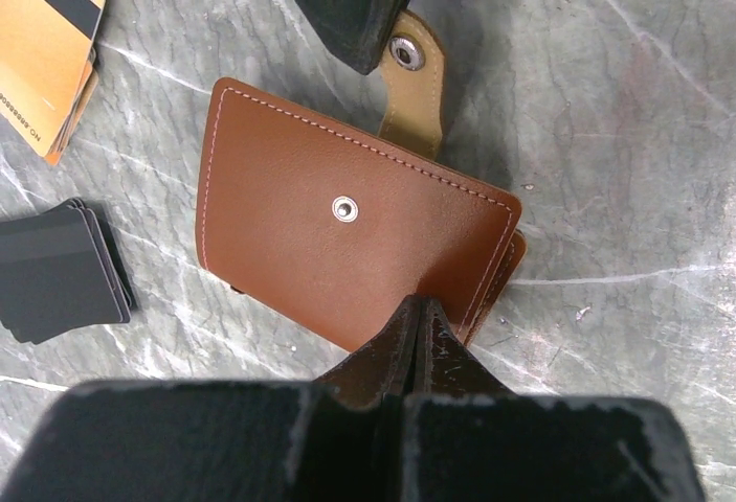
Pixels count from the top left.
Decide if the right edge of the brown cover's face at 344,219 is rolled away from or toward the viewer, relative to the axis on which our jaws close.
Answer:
toward the viewer
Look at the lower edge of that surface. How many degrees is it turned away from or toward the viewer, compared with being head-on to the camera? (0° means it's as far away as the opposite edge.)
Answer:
away from the viewer by 19 degrees
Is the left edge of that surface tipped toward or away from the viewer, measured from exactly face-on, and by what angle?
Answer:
away from the viewer by 26 degrees
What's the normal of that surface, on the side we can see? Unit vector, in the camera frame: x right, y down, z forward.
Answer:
[-0.38, 0.35, -0.85]
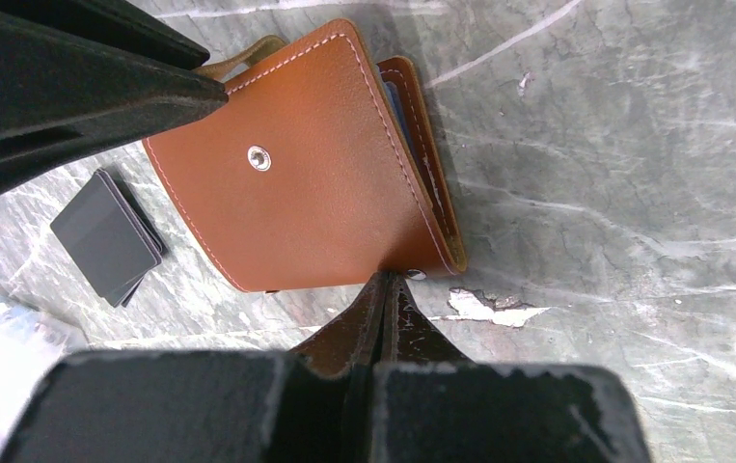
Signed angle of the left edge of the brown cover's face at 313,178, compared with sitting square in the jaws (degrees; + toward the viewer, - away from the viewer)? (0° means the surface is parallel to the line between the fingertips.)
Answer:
-18
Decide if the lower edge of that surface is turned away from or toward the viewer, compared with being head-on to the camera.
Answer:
away from the viewer
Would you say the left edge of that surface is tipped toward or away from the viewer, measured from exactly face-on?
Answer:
away from the viewer
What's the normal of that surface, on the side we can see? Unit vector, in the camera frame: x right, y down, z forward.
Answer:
[-0.40, 0.50, -0.77]
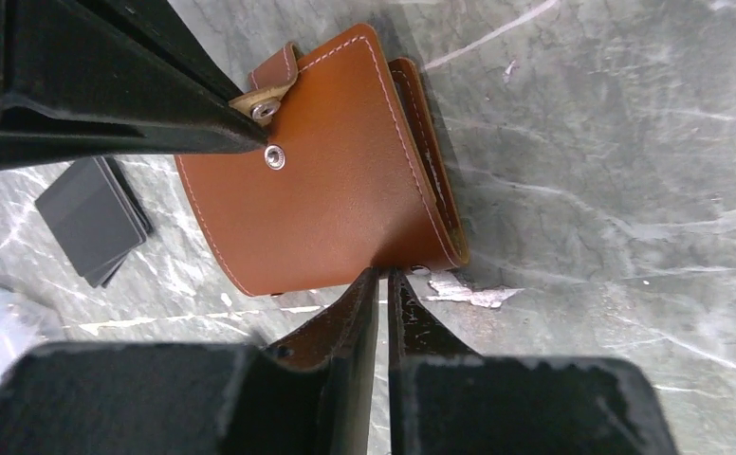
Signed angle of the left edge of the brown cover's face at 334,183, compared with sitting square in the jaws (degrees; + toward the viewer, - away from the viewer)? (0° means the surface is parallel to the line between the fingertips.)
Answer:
-21
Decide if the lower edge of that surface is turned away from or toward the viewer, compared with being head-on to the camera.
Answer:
away from the viewer
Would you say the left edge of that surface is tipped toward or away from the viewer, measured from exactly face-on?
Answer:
away from the viewer
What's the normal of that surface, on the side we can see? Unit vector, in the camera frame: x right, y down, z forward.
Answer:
[-0.43, 0.41, -0.81]
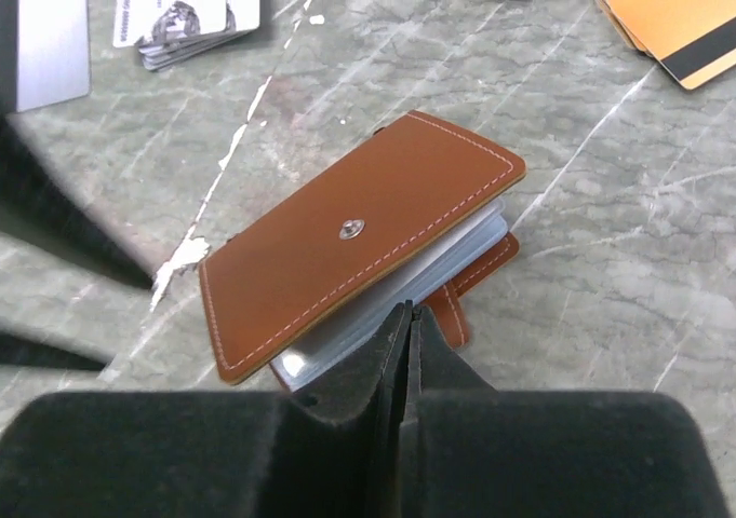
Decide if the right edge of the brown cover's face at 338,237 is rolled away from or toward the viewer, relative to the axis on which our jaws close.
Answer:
toward the viewer
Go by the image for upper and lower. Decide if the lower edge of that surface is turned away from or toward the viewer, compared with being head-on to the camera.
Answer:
toward the viewer
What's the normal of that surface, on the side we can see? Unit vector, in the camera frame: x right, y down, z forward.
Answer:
[-0.44, -0.67, -0.61]
